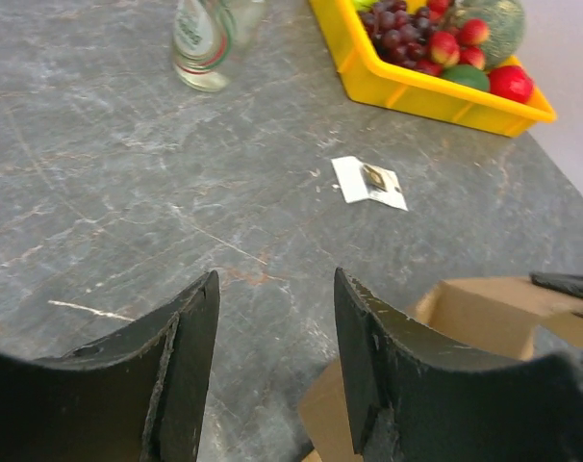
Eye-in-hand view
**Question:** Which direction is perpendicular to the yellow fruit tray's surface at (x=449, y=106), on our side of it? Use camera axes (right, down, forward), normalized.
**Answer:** x=0.11, y=0.96, z=-0.24

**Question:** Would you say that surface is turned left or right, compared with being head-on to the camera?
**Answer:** Right.

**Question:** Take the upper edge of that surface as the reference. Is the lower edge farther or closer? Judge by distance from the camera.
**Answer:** Farther.

